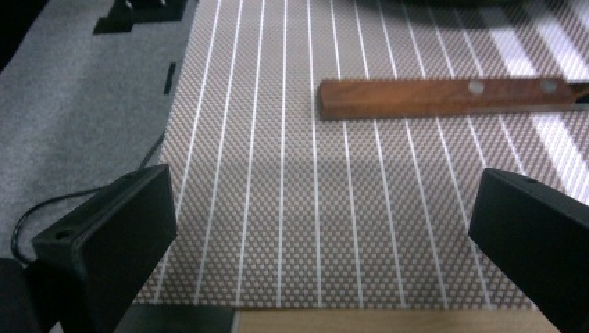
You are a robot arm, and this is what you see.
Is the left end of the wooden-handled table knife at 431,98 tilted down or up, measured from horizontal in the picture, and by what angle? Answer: Down by 2 degrees.
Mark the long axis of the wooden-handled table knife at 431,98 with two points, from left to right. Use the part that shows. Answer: 318,102 and 588,92
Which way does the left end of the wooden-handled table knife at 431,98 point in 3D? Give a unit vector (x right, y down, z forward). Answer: [-1.00, 0.03, 0.01]
